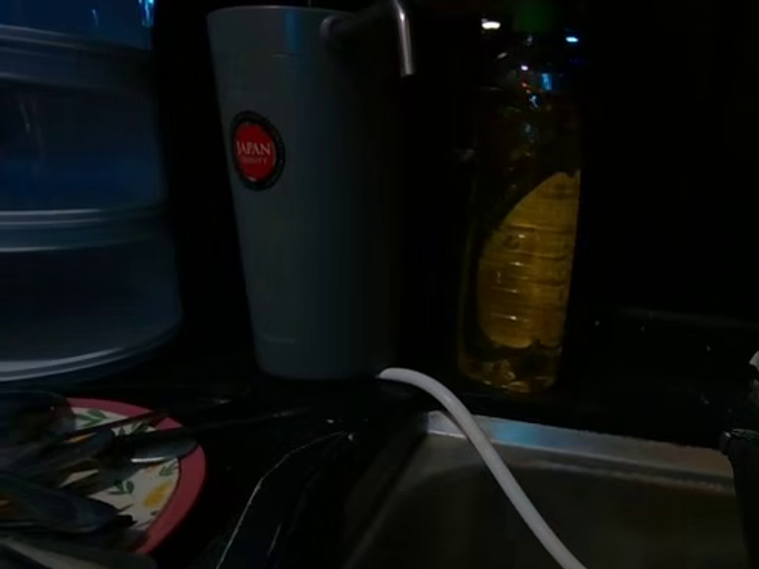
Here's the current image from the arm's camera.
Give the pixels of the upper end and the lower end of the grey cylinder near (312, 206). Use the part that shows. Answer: (293, 6) and (329, 381)
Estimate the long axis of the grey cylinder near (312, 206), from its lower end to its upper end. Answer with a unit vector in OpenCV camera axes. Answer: (-0.05, -0.97, -0.26)
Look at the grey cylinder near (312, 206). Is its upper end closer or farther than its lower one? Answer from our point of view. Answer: Closer.
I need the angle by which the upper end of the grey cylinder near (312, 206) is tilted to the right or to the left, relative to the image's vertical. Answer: Left by 5°.
